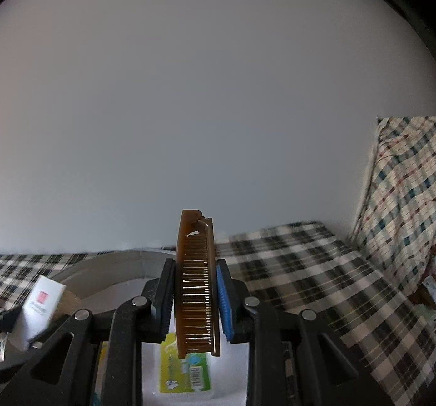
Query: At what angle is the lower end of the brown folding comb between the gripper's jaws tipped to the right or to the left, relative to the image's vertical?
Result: right by 1 degree
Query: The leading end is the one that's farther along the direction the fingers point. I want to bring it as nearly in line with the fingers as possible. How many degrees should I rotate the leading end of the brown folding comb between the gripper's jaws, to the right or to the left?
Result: 0 degrees
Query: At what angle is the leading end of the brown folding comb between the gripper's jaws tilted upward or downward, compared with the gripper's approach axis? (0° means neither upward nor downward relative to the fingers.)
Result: up by 35 degrees
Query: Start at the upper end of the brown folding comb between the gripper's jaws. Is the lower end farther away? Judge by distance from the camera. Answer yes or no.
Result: no
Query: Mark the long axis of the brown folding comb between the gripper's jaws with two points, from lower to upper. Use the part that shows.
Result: [197, 358] and [195, 209]
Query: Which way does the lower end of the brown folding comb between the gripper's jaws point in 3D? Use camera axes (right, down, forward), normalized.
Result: [0.09, 0.73, -0.68]
